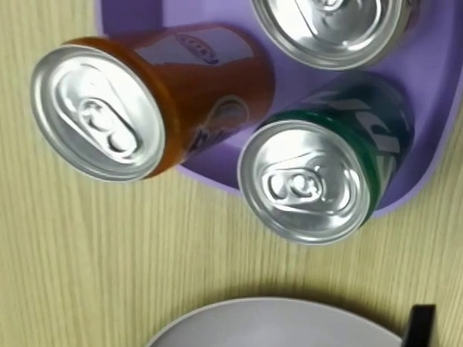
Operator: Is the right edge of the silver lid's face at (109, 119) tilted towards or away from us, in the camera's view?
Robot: Towards
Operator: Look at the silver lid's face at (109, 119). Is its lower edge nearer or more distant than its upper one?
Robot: More distant
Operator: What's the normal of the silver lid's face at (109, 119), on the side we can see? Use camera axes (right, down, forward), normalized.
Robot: (-0.45, 0.30, -0.84)
